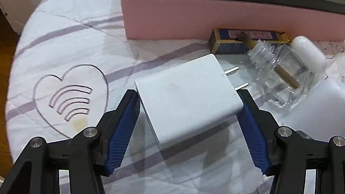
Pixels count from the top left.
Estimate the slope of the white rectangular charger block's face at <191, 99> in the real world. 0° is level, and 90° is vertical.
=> 13°
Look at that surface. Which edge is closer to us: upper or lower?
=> the lower edge
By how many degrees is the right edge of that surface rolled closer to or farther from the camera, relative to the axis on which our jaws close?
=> closer to the camera by 5°
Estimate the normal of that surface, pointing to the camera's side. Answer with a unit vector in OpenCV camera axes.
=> x=-0.14, y=-0.33, z=-0.93
